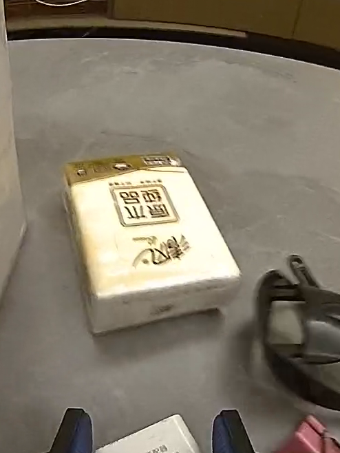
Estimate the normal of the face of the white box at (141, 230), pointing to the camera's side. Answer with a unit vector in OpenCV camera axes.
(0.16, -0.69, -0.71)

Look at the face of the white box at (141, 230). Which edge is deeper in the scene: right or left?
Right.

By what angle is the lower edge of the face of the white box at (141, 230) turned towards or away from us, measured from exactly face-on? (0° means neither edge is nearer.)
43 degrees towards.

